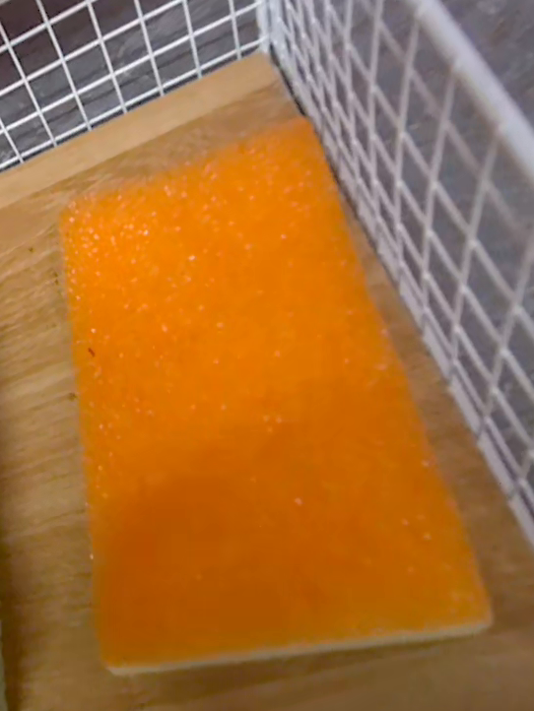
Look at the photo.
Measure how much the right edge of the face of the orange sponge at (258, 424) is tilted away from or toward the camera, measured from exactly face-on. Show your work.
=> Normal (right, down, forward): (-0.11, -0.47, -0.88)
Result: 7 degrees toward the camera
